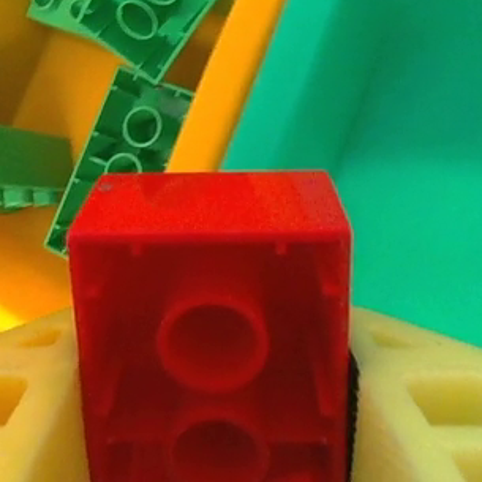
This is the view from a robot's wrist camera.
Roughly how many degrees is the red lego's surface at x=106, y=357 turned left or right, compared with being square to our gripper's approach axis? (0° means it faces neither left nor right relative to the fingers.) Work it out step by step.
Normal (right, down, forward): (0.04, 0.40, -0.91)
Fingers: (-0.04, -0.62, 0.78)
Result: 0°

